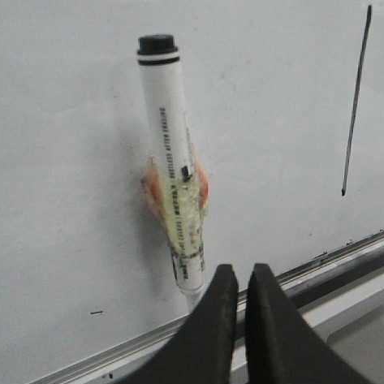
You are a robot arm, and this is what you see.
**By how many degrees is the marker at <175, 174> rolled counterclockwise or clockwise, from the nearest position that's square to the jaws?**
6 degrees counterclockwise.

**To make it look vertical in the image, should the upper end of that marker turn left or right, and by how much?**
Turn it 8 degrees right.

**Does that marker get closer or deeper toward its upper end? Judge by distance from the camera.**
Closer.

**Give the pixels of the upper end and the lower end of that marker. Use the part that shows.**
<154, 35> and <194, 310>

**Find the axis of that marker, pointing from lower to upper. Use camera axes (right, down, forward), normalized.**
(-0.12, -0.90, -0.42)

